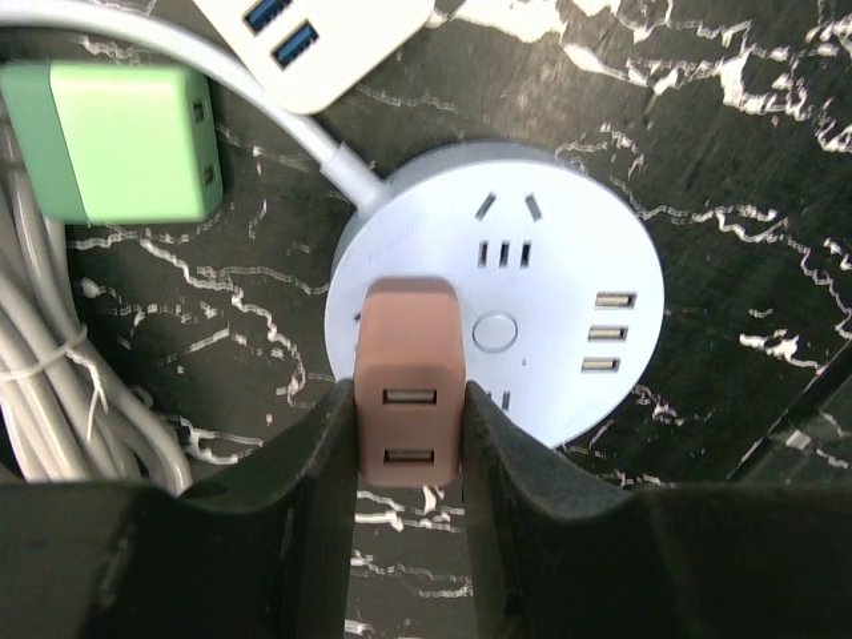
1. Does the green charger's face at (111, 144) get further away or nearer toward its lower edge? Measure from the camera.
Further away
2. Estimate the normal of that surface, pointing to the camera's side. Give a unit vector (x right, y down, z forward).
[0.11, 0.45, -0.89]
